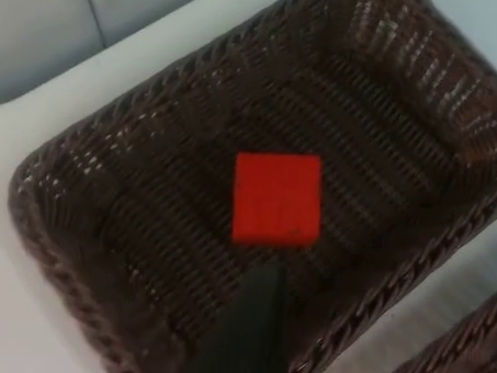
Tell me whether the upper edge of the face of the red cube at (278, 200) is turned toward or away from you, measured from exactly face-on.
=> Away from me
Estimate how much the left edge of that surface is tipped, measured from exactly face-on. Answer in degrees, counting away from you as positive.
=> -4
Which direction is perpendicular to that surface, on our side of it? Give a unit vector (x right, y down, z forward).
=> [0.03, -0.22, -0.98]
